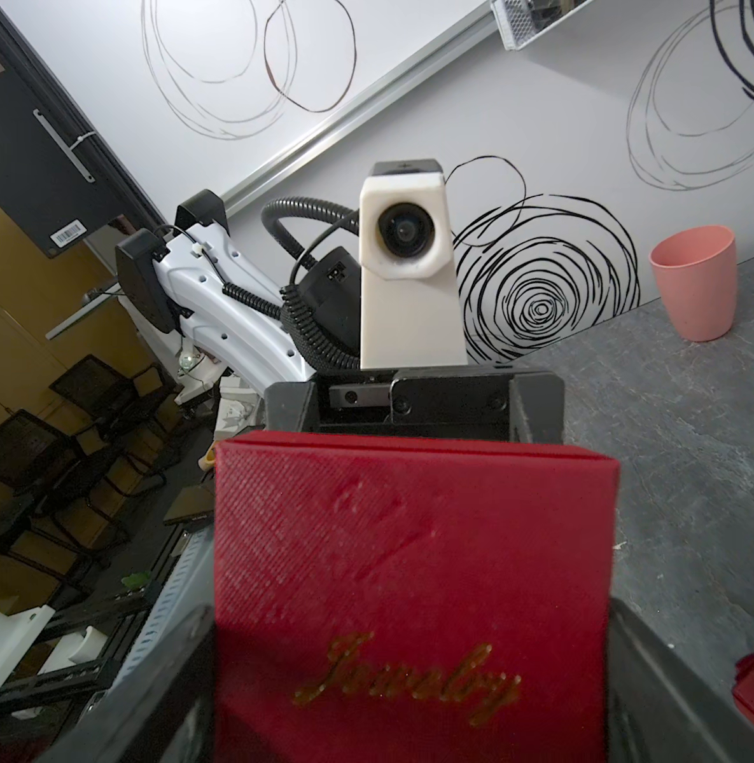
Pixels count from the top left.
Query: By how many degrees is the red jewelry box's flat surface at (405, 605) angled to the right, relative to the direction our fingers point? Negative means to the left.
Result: -2
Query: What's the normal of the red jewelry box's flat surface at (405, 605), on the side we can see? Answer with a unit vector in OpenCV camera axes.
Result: x=-0.10, y=-0.08, z=-0.99
